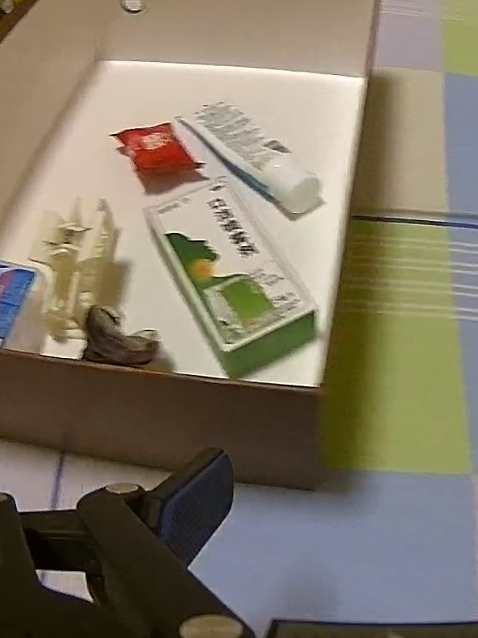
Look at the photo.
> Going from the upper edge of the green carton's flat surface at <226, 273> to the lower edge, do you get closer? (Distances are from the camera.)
yep
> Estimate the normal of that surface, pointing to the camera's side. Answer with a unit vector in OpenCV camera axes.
x=-0.09, y=-0.53, z=-0.85
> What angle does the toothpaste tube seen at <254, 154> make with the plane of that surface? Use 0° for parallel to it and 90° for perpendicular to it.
7°
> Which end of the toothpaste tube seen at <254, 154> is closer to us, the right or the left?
the right end
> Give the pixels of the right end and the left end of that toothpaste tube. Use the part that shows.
<316, 208> and <192, 101>
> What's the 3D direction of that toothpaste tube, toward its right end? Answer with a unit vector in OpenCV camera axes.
x=0.53, y=0.61, z=-0.59
